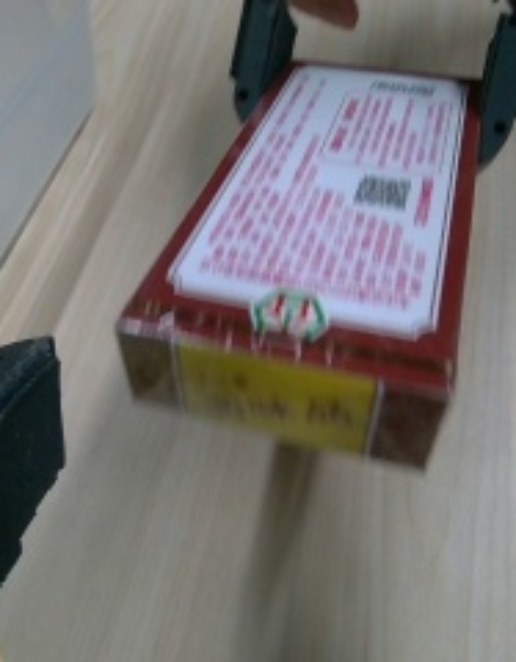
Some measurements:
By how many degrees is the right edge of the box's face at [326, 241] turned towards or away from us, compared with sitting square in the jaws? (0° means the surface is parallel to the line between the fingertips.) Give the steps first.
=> Normal (right, down, forward): x=-0.03, y=-0.67, z=-0.74
Line between the fingertips: x=1.00, y=0.01, z=0.01
Result: towards by 2°
